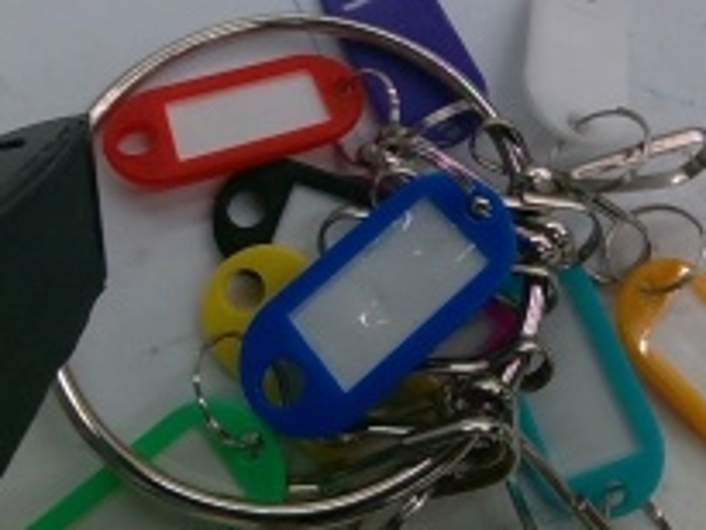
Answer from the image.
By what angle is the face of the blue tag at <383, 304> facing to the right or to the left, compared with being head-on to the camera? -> 6° left
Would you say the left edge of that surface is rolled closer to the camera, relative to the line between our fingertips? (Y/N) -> N
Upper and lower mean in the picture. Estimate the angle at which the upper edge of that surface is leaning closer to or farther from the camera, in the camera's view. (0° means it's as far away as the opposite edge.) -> 9° farther
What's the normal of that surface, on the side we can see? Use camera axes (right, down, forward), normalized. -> [-0.14, -0.21, -0.97]
